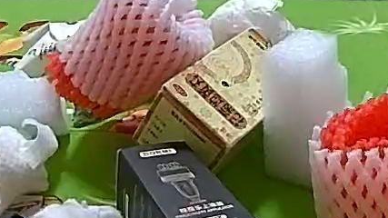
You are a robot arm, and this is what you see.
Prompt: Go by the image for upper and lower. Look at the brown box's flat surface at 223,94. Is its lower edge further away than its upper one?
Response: no

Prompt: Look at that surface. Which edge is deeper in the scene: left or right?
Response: the right edge

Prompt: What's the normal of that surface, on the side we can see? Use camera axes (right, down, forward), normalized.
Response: x=0.41, y=-0.61, z=-0.68

